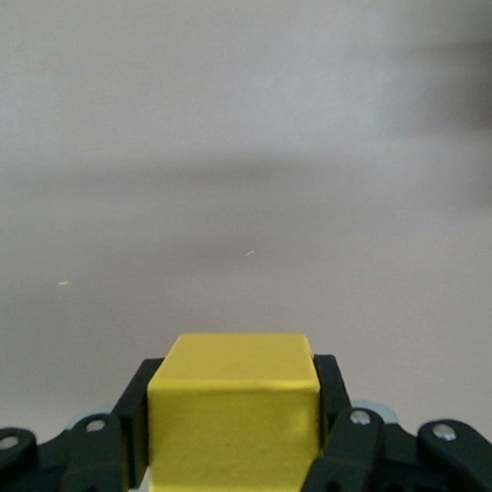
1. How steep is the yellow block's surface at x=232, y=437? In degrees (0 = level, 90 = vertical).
7°.
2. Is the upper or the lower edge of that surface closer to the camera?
Upper.
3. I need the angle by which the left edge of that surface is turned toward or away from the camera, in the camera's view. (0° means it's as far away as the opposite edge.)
Away by 6°.
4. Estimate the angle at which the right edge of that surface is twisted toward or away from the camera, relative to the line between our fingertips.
Toward by 1°.
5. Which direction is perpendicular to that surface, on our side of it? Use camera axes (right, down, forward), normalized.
[-0.06, 0.14, -0.99]
